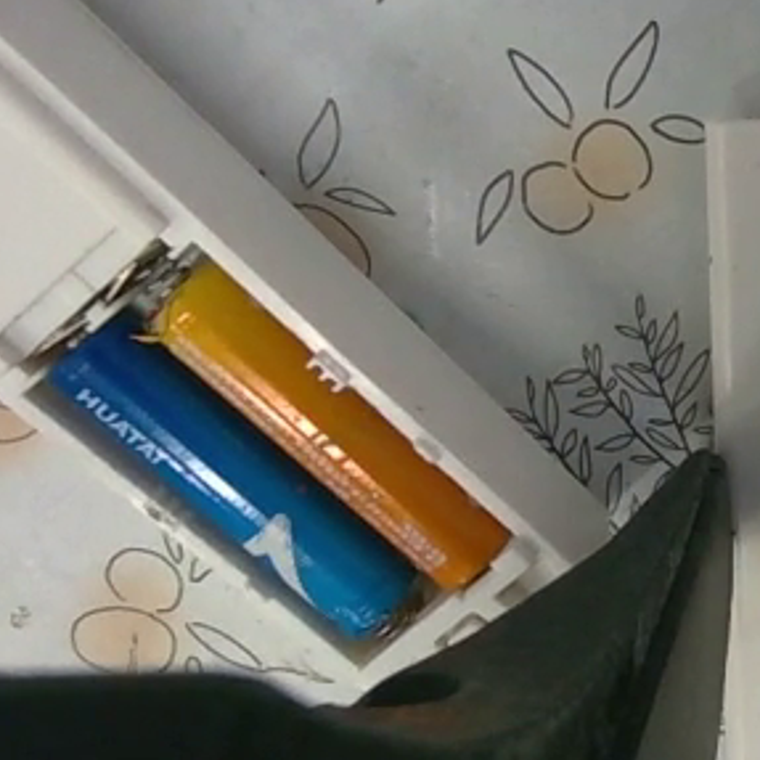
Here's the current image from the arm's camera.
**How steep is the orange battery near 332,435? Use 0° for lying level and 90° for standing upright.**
2 degrees

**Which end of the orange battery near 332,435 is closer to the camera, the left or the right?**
left

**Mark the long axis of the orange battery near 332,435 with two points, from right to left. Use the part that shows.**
483,569 and 170,289

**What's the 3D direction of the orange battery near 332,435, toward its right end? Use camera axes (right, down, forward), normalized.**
x=0.70, y=0.70, z=0.15

